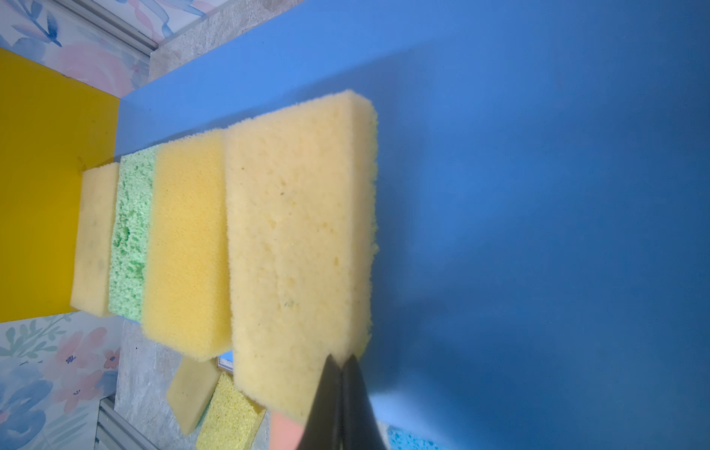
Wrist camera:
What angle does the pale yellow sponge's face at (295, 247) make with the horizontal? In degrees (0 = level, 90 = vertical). 4°.
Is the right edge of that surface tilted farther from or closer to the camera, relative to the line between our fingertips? Closer to the camera.
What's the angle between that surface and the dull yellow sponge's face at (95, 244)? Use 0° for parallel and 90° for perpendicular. 3°.
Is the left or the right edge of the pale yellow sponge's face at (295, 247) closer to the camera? The right edge.
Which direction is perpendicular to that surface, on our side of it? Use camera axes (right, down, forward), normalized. (-0.43, -0.02, -0.90)
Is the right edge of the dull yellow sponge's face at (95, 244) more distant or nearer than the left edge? Nearer.
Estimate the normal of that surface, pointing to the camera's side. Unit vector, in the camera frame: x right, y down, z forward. (-0.42, -0.08, -0.90)
